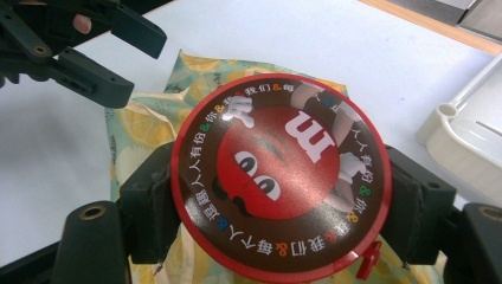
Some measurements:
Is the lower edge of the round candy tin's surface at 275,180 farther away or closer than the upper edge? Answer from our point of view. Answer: Closer.
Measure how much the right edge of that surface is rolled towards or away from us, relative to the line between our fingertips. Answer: Away from us by 1°.
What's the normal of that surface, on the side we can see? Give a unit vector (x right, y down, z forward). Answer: [0.02, -0.39, -0.92]
